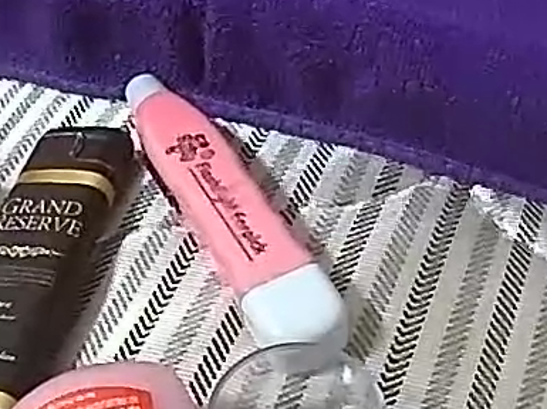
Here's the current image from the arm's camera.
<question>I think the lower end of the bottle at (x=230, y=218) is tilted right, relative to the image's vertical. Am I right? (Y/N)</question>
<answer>Y</answer>
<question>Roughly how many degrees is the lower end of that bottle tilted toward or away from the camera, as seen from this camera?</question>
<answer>44° toward</answer>
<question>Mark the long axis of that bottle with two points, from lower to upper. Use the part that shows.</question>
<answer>(x=325, y=359) and (x=136, y=77)</answer>
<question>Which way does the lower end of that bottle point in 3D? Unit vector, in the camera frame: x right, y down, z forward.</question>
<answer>[0.44, 0.61, -0.66]</answer>
